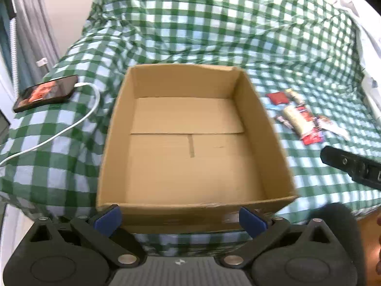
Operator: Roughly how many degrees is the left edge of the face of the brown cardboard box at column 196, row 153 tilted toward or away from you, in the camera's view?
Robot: Toward by 7°
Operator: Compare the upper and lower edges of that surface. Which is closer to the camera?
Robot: Lower
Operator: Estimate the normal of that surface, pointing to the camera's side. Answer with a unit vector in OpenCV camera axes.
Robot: (0.08, -0.61, -0.79)
